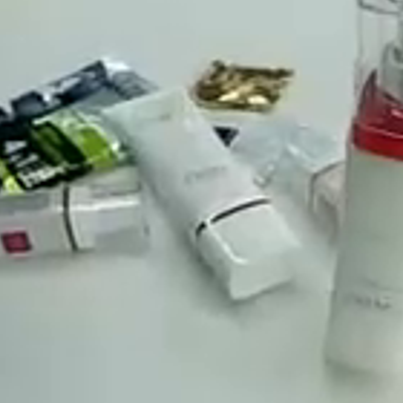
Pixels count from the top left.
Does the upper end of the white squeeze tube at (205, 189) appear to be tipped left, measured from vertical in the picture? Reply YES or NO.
YES
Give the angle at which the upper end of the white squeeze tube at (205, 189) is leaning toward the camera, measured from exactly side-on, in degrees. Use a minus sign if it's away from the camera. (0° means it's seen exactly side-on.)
-53
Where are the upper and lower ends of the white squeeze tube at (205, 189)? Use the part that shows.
(135, 88) and (276, 289)
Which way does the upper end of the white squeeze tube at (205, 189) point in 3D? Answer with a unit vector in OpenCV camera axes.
x=-0.36, y=-0.54, z=0.76
